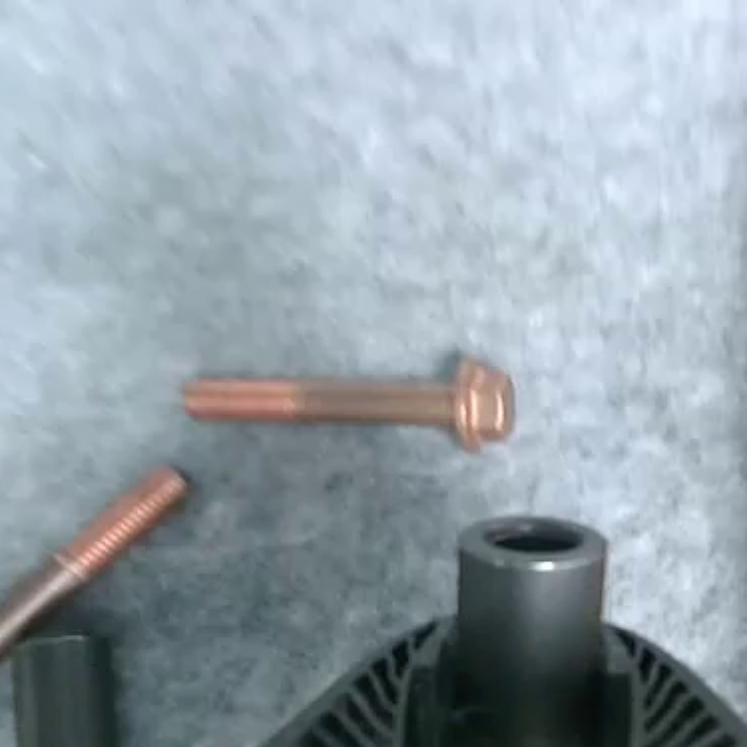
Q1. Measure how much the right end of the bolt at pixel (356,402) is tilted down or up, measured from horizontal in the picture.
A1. Down by 1 deg

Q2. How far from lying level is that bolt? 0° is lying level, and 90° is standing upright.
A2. 6 deg

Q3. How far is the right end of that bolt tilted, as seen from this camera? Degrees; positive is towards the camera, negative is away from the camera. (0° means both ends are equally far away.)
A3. 24

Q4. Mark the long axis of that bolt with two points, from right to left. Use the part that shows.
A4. (513,406) and (186,398)

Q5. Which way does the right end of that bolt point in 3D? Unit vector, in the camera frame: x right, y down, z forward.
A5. x=0.92, y=0.00, z=-0.38

